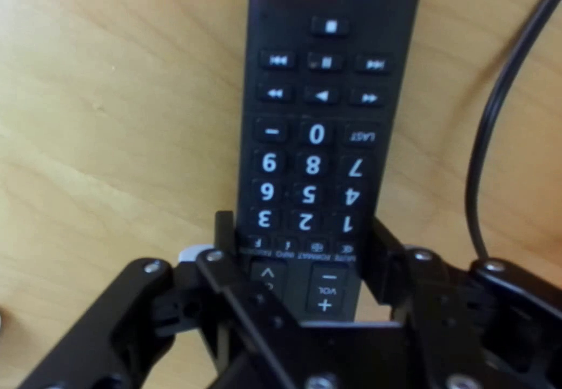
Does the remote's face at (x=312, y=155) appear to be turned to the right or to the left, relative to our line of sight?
Right
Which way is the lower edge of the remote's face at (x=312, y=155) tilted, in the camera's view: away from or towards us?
Away
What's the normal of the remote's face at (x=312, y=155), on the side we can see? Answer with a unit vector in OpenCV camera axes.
x=0.08, y=0.35, z=-0.93
